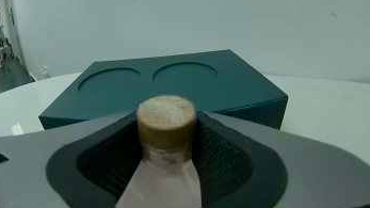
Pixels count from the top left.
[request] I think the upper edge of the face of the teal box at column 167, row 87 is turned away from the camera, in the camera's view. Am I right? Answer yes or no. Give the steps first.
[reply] Normal (right, down, forward): (-0.04, -0.80, -0.60)
Result: yes
